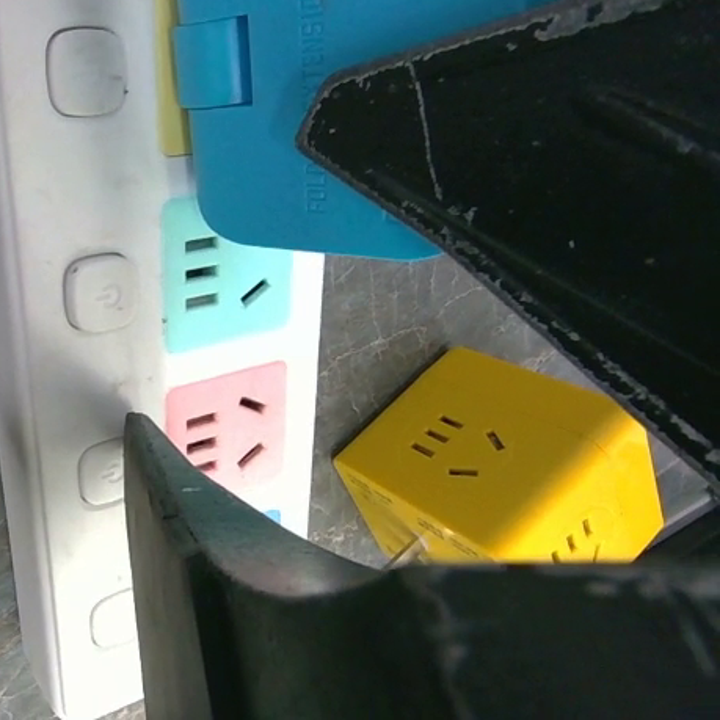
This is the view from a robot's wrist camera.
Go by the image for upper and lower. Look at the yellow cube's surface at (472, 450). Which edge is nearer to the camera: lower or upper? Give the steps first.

Normal (right, down, forward): (-0.30, -0.68, -0.67)
Result: Lower

